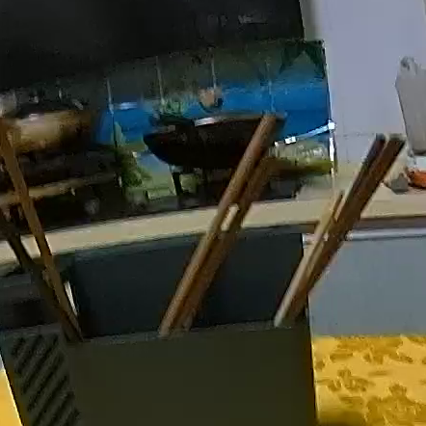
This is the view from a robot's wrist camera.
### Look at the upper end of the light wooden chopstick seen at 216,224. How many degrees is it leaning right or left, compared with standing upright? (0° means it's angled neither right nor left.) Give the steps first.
Ends: upper 273,115; lower 161,335
Axis, lower to upper (right, down, forward): x=0.44, y=-0.89, z=0.06
Up: x=-0.14, y=-0.98, z=-0.11
Result: 35 degrees right

